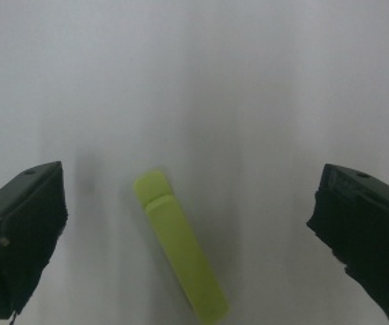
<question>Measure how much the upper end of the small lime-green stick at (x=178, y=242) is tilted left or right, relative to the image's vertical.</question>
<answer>25° left</answer>
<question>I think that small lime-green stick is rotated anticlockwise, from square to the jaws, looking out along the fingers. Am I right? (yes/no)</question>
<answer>yes</answer>
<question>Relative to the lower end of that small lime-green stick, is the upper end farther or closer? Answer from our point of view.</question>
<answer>closer</answer>
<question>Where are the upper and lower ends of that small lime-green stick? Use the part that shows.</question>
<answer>(x=145, y=172) and (x=216, y=322)</answer>
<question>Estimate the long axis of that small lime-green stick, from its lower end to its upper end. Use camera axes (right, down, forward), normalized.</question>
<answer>x=-0.41, y=-0.90, z=-0.11</answer>
